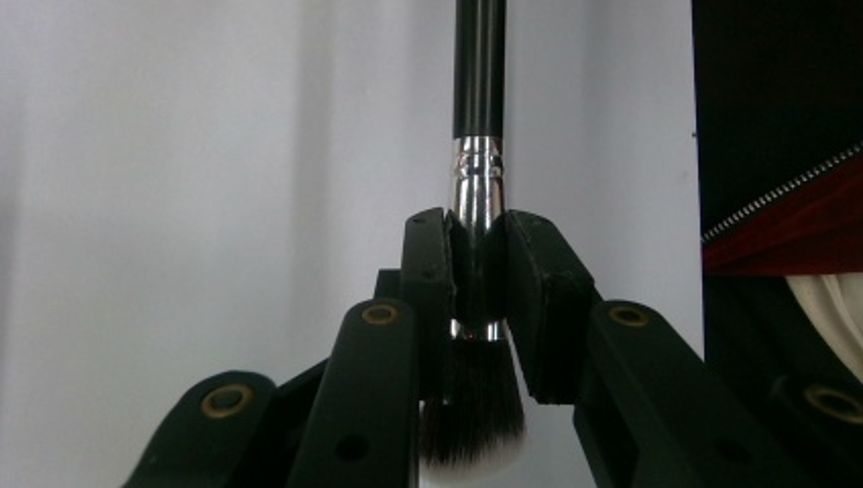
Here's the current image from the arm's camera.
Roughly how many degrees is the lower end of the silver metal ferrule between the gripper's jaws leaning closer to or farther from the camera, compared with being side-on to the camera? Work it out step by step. Ends: lower x=480, y=340; upper x=477, y=136
Axis, upper to lower (right, down, forward): [0.02, 1.00, 0.06]
Result: Farther from the camera by 3°
